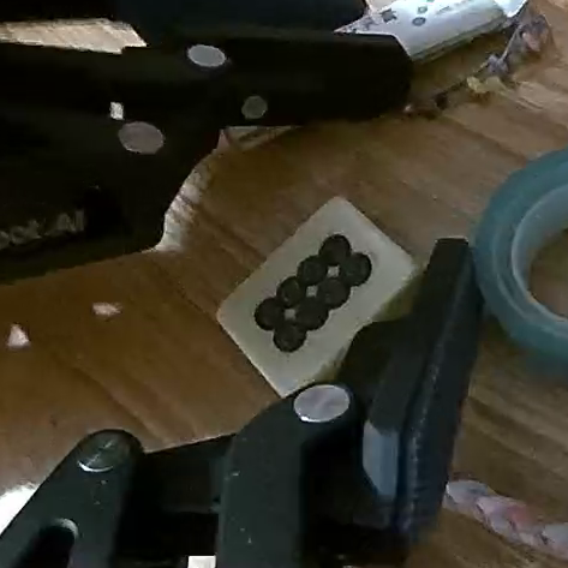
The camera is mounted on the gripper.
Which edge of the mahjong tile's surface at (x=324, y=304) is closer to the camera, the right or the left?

the right edge

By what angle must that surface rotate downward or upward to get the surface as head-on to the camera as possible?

turn it 23 degrees downward

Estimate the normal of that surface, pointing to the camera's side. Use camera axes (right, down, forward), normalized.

x=-0.45, y=-0.38, z=-0.81

